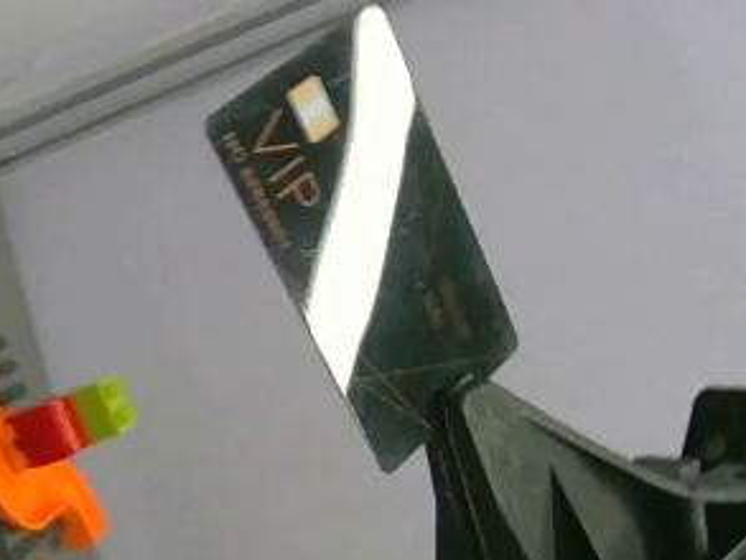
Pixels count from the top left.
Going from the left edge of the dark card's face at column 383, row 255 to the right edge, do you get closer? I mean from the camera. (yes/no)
No
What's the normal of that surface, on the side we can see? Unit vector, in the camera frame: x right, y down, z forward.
(0.63, 0.04, -0.78)
